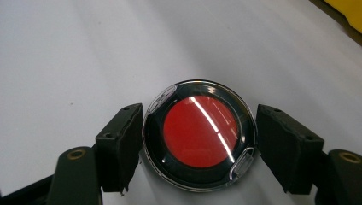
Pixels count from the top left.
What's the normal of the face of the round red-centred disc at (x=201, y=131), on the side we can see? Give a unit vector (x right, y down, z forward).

[-0.03, -0.30, -0.95]

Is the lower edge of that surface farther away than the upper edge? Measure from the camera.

nope

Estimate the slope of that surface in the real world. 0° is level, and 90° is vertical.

8 degrees

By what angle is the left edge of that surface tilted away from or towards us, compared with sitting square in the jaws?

away from us by 2 degrees

